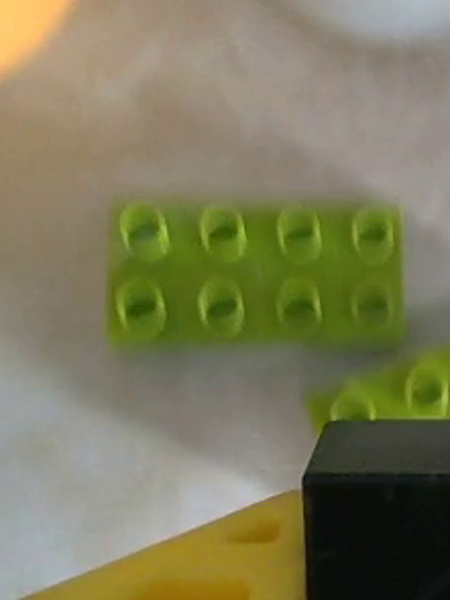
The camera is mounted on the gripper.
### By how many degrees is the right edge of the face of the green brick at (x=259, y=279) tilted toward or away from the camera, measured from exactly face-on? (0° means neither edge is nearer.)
toward by 1°

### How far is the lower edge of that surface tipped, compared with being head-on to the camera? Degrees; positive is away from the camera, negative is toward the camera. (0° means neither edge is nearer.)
-7

